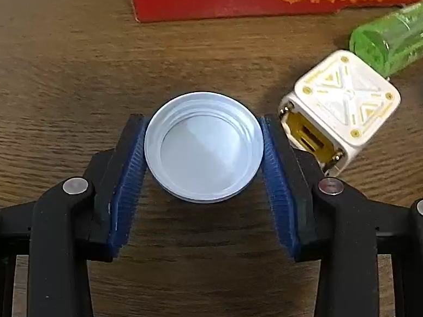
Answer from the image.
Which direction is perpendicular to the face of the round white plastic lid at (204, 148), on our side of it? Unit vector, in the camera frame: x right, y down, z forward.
x=0.04, y=-0.25, z=-0.97
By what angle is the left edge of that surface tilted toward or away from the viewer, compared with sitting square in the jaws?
0 degrees.
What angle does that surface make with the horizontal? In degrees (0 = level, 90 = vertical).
9 degrees.
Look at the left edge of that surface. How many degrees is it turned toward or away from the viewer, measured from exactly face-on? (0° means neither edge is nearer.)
2 degrees toward.
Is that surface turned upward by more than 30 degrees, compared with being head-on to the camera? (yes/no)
No.
